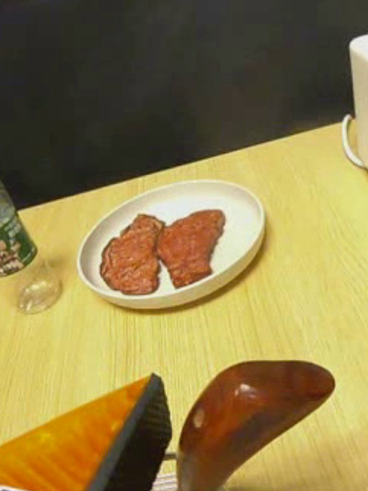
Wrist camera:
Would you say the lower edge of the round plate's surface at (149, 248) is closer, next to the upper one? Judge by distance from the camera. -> Yes.
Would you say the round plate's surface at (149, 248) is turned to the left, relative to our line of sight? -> Yes.
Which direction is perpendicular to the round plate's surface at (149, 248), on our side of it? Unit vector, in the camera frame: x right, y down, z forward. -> x=-0.31, y=-0.74, z=-0.59
